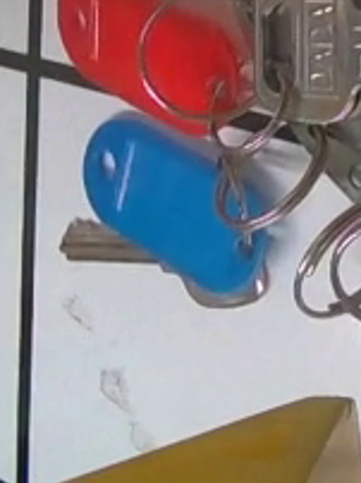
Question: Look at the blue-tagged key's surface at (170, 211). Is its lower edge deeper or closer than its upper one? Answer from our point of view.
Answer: deeper

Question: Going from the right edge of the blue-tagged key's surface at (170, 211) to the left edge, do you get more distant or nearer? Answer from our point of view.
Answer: more distant

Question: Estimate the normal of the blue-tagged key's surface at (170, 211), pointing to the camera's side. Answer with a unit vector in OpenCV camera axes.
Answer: (-0.72, 0.16, -0.67)

